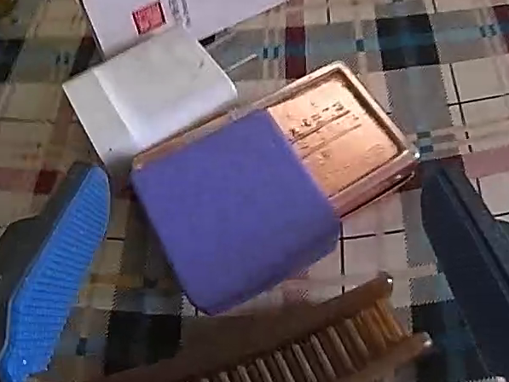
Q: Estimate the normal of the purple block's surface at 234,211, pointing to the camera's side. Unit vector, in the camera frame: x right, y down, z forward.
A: [-0.07, -0.35, -0.93]
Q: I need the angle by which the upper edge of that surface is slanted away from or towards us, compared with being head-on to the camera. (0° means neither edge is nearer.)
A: 19 degrees away from us
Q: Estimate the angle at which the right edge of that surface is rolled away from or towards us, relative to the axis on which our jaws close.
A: 3 degrees towards us
